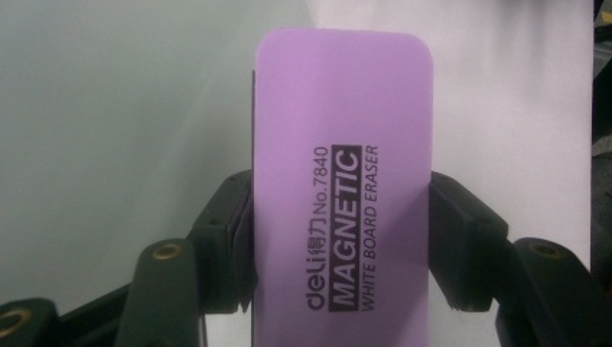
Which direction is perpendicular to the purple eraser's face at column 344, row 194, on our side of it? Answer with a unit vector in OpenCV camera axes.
x=0.08, y=0.01, z=-1.00
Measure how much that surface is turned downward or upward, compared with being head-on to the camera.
4 degrees down
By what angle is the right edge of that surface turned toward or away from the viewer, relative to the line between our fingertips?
5 degrees away
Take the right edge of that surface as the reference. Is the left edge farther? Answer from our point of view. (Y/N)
N
